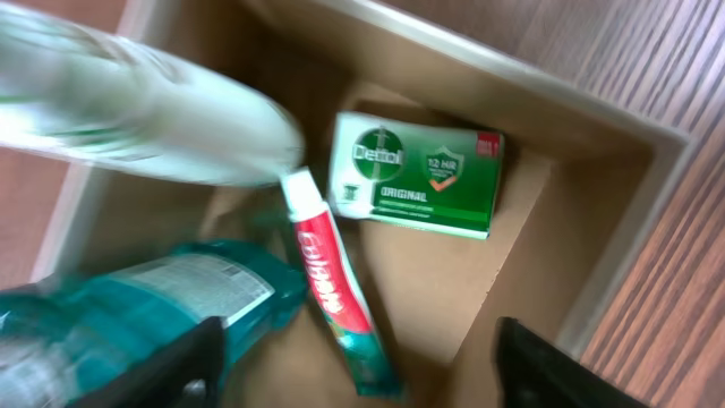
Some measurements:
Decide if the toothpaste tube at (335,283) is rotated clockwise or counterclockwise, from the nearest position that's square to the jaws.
CCW
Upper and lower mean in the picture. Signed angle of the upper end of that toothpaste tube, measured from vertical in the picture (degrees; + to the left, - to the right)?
21
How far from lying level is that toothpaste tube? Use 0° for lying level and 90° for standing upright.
13°
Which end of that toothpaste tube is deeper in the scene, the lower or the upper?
lower
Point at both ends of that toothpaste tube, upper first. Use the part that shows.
(293,173) and (381,404)
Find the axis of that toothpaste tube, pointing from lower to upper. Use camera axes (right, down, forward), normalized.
(-0.31, -0.92, -0.24)
